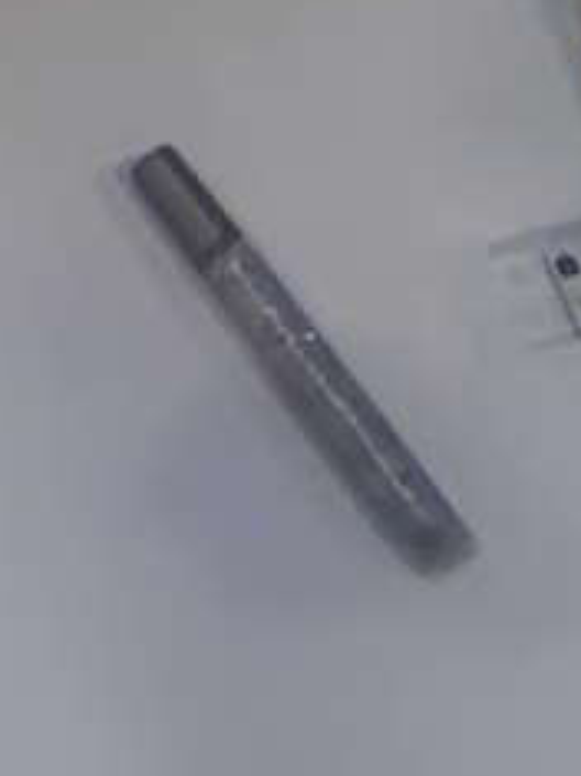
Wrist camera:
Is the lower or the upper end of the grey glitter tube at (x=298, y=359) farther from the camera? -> upper
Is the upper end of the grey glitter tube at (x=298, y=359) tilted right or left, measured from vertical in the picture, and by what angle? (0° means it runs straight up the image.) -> left by 37°
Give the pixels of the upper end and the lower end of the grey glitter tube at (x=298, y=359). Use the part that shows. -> (x=146, y=154) and (x=454, y=568)
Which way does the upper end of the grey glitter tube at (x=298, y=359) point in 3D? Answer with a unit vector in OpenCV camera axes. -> (-0.57, -0.81, 0.13)
